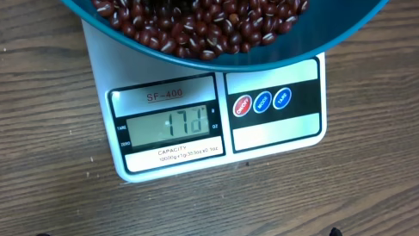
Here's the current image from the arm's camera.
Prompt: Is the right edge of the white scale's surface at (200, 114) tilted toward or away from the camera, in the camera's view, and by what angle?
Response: Away by 11 degrees

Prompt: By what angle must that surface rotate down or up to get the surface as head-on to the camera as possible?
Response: Turn it up by 5 degrees

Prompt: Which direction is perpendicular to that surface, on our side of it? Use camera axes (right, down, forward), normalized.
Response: x=0.23, y=0.10, z=-0.97

